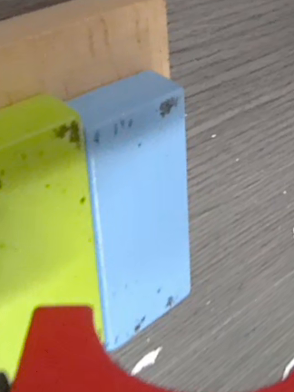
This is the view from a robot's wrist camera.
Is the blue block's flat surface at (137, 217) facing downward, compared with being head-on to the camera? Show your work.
Normal (right, down, forward): (0.64, 0.40, -0.66)
Result: yes

